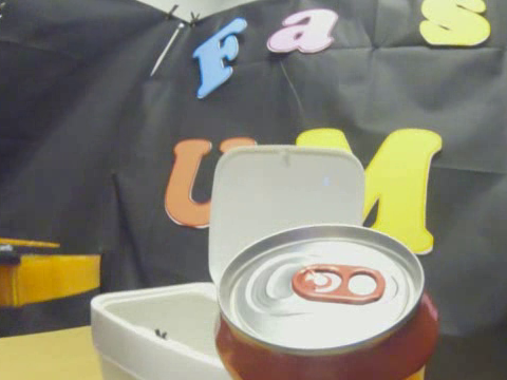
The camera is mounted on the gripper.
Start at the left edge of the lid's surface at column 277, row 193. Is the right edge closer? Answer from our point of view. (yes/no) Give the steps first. Normal (right, down, forward): (-0.55, -0.04, -0.84)
Result: yes
